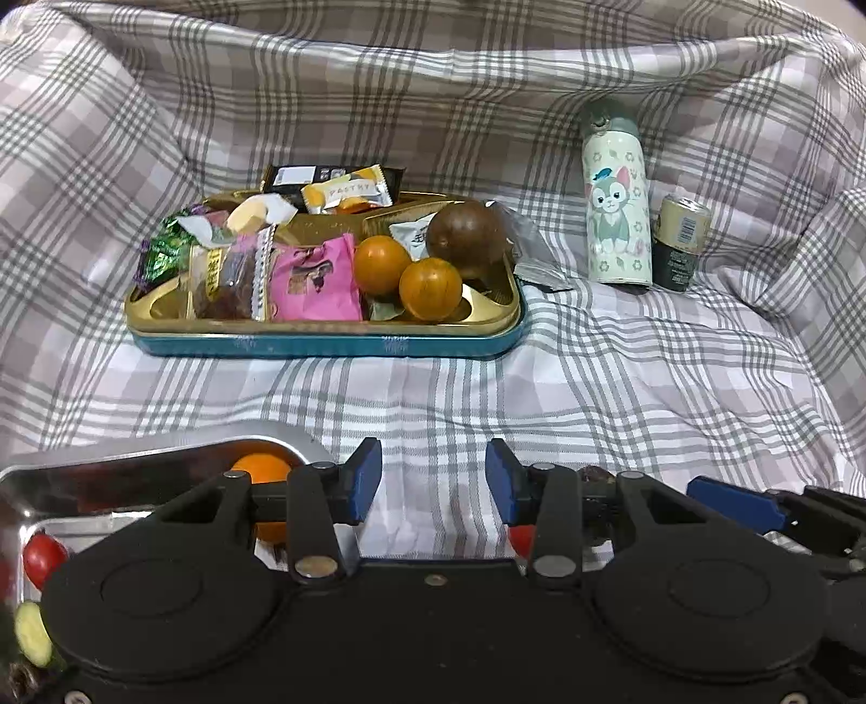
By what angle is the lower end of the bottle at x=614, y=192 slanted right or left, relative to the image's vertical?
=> right by 6°
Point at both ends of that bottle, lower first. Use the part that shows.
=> x=619, y=286 and x=601, y=100
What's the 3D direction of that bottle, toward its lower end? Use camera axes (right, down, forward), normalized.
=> (0.01, 1.00, 0.07)
